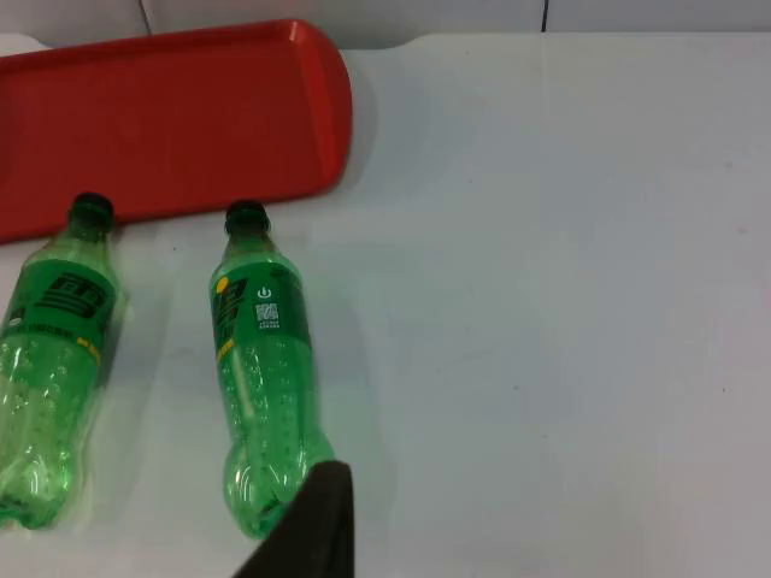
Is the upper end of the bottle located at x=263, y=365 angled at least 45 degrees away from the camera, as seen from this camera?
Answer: No
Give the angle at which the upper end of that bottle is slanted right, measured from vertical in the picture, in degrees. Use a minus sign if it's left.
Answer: -5
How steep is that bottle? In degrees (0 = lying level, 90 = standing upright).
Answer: 3 degrees
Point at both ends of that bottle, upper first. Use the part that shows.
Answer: x=247, y=201 and x=278, y=535
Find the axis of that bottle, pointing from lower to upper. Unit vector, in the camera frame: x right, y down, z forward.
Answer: [-0.17, -0.78, 0.60]
